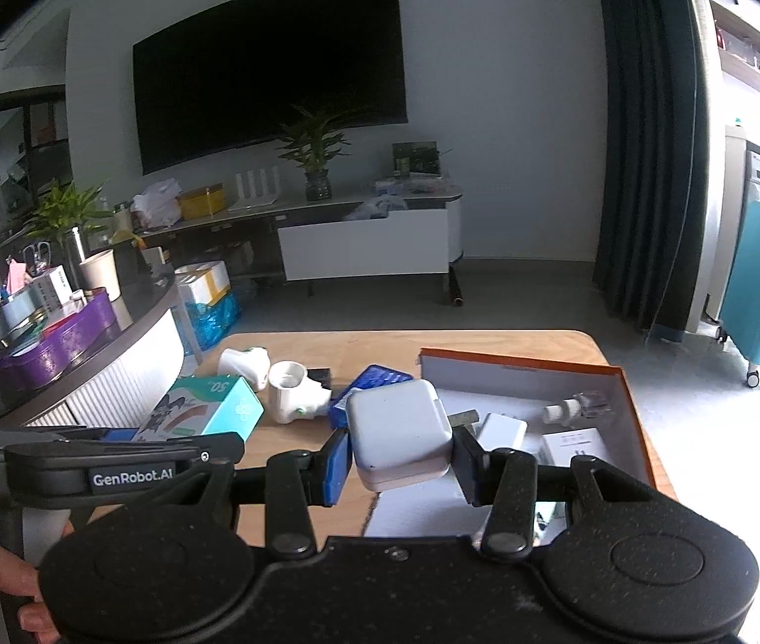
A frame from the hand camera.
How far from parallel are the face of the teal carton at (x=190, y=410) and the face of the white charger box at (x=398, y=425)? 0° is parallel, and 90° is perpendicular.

12°

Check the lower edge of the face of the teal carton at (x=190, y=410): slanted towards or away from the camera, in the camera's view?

towards the camera

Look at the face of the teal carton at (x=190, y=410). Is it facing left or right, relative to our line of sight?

left

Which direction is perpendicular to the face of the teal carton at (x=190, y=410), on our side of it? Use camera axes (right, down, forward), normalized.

(-0.27, -0.80, -0.53)

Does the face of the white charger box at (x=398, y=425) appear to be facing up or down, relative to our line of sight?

up

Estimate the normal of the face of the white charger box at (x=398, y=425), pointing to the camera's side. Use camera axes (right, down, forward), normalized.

(-0.11, -0.74, -0.66)

